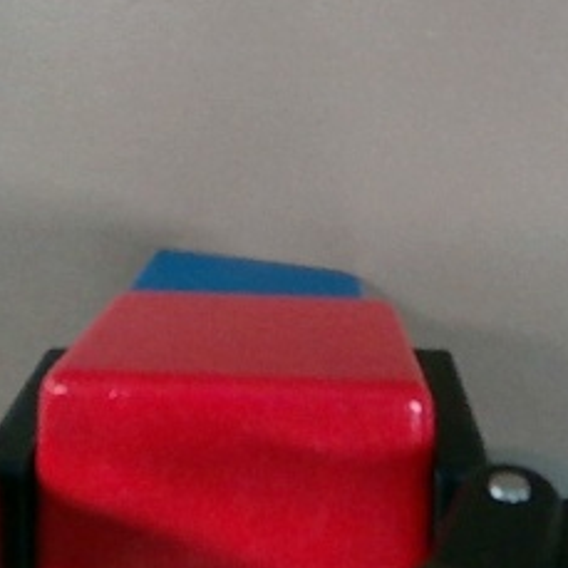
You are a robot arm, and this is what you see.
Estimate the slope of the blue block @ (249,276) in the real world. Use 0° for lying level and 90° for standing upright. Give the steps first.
Ends: right (363,286); left (134,267)
Axis, left to right (right, down, forward): (0.99, 0.08, 0.14)
Up: (-0.03, 0.24, -0.97)
Result: 8°
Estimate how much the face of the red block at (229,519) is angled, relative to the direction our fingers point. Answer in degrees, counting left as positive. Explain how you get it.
Normal (right, down, forward): (-0.02, 0.27, -0.96)
Fingers: (0.03, -0.34, 0.94)
Result: 0
